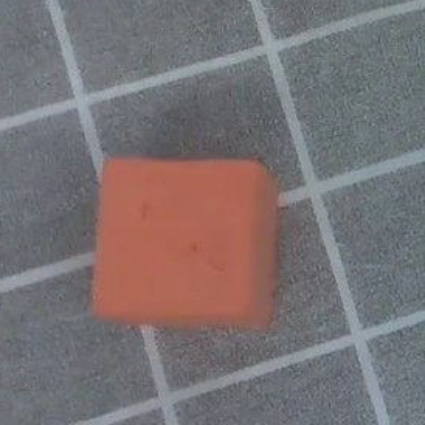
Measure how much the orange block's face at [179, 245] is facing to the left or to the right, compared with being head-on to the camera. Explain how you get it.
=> Normal (right, down, forward): x=-0.07, y=-0.12, z=-0.99
Result: 6° left.
